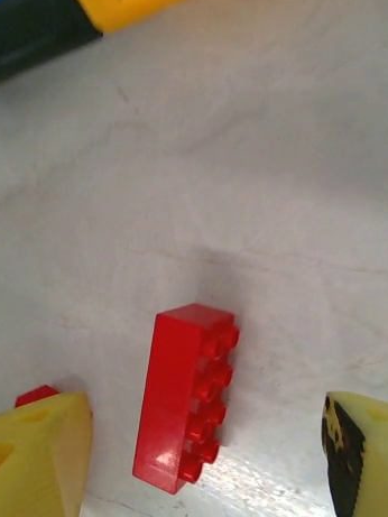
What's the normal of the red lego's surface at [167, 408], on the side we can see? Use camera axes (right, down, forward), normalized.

x=-0.43, y=0.03, z=-0.90

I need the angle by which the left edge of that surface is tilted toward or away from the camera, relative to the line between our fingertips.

away by 24 deg

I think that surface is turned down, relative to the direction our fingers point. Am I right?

no

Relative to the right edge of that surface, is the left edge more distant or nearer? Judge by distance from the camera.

more distant

